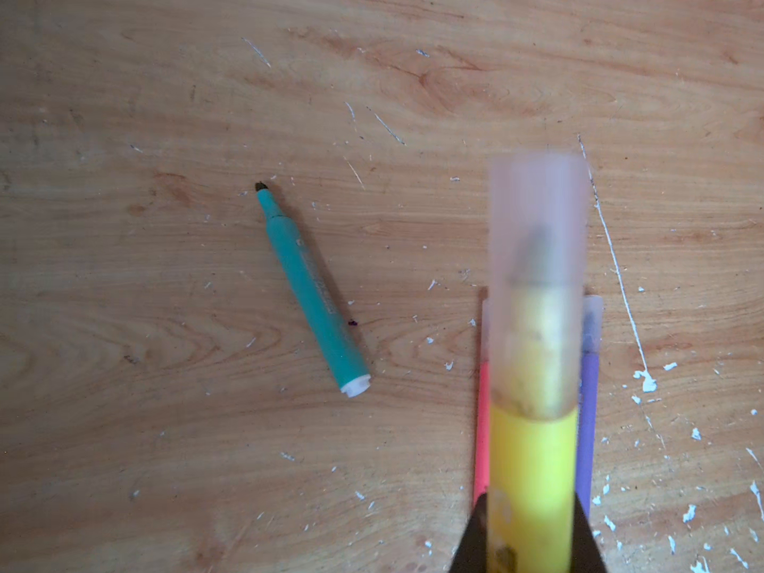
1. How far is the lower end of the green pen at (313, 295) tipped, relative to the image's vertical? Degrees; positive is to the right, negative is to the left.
26
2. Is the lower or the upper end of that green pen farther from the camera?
upper
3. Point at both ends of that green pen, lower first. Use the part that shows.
(360, 393) and (258, 182)
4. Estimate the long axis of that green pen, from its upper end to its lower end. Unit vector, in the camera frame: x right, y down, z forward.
(0.43, 0.84, -0.33)
